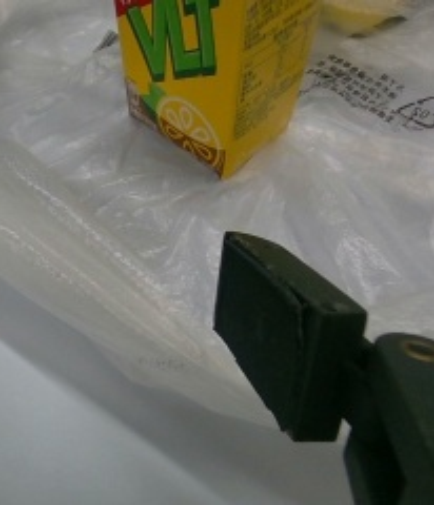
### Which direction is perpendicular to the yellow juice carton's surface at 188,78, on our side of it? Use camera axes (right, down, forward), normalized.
x=-0.69, y=0.59, z=-0.42

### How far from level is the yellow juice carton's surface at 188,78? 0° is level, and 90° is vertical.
88°

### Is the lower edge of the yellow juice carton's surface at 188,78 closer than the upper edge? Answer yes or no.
No

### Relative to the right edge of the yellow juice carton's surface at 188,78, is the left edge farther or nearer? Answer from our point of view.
Farther

